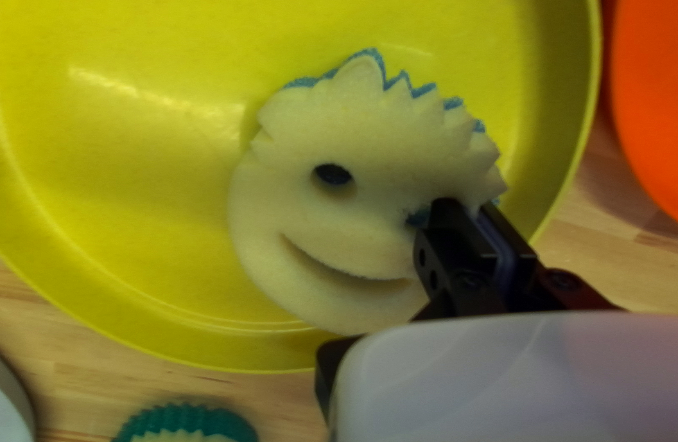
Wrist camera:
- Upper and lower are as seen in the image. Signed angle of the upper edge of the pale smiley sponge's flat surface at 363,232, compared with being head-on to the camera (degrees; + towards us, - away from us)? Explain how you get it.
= Normal (right, down, forward): (-0.12, 0.48, -0.87)
Result: 30
